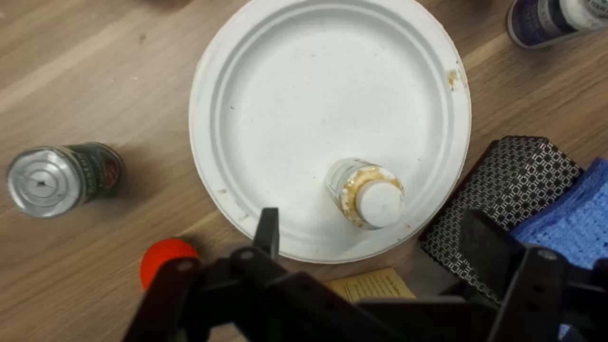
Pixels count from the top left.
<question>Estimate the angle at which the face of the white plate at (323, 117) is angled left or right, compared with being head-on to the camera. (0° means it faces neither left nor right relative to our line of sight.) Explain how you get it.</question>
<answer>Normal (right, down, forward): x=0.06, y=0.14, z=-0.99
Result: 6 deg right</answer>
